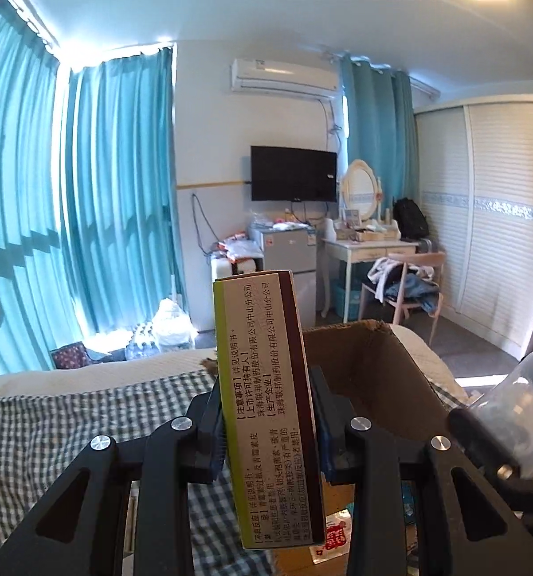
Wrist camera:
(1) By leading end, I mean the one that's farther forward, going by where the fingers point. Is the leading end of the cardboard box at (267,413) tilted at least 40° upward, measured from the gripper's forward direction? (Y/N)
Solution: Y
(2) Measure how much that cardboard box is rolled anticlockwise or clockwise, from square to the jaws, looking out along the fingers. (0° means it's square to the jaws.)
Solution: 9° anticlockwise
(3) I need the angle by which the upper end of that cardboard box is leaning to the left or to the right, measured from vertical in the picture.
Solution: 7° left
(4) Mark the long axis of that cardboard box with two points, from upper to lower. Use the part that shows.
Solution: (251,273) and (286,548)
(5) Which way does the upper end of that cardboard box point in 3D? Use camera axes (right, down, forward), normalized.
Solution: x=-0.12, y=-0.89, z=0.45
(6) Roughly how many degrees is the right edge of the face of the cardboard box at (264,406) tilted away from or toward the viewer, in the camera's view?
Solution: 1° toward
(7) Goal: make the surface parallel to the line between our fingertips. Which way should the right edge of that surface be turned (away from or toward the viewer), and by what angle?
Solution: Turn it 1° away from the viewer
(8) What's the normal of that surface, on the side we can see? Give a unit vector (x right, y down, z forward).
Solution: x=-0.02, y=-0.45, z=-0.89
